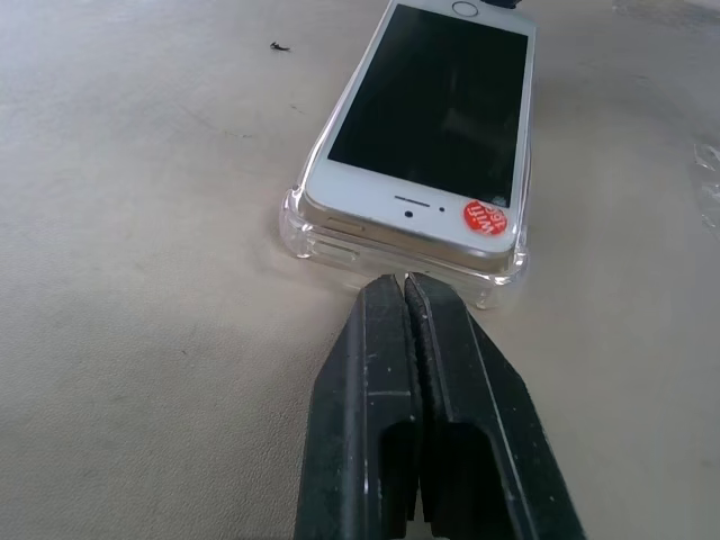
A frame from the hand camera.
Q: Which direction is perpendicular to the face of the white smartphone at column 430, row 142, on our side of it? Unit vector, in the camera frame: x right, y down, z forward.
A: (0.10, -0.51, -0.86)
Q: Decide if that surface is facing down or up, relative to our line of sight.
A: up
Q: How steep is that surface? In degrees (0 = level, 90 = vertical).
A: 6 degrees
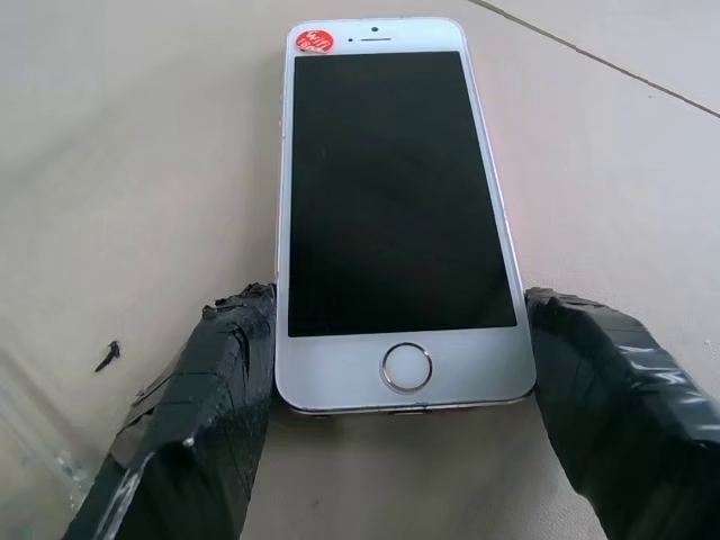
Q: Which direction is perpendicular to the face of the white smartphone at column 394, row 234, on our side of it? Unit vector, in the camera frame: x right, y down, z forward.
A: (0.00, -0.44, -0.90)
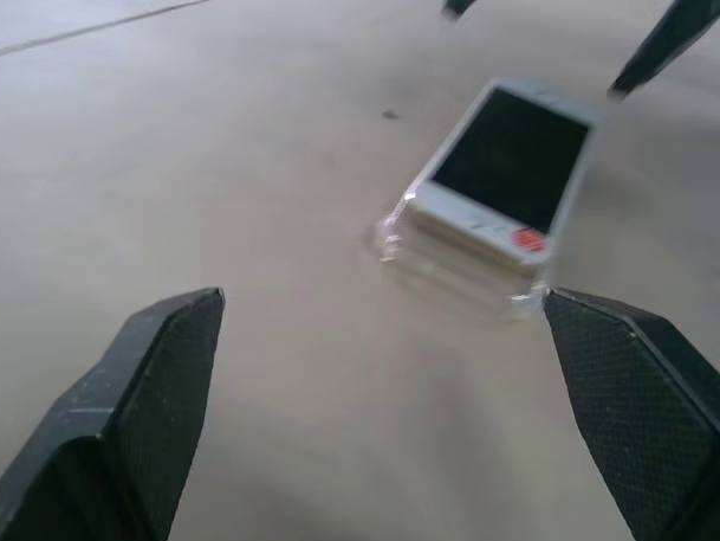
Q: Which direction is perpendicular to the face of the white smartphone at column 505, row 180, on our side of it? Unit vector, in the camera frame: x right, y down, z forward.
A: (0.16, -0.61, -0.77)
